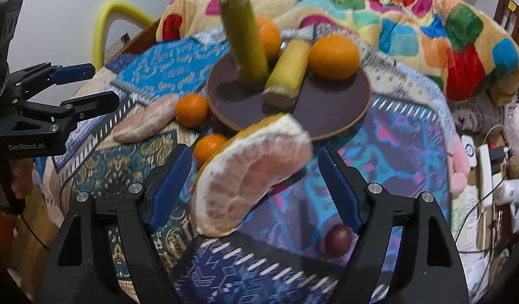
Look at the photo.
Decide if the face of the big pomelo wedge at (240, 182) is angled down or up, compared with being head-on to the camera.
Down.
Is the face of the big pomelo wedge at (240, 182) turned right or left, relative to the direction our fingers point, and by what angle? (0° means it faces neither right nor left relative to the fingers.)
13 degrees right.
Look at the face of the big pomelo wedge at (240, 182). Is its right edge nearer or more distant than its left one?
More distant.
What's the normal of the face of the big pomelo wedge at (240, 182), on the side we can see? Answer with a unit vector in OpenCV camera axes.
(0.24, 0.12, -0.96)
